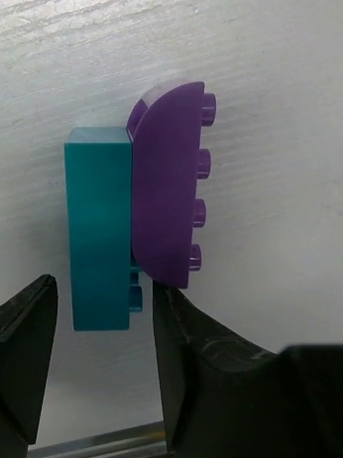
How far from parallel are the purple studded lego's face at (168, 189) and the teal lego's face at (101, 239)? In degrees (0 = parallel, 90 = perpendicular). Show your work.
Normal (right, down, forward): x=0.13, y=0.37, z=-0.92
Other normal: x=0.14, y=0.37, z=-0.92
Result: 1°.
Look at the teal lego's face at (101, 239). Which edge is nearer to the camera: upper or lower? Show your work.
Normal (right, down, forward): x=0.14, y=0.37, z=-0.92
Result: Upper.
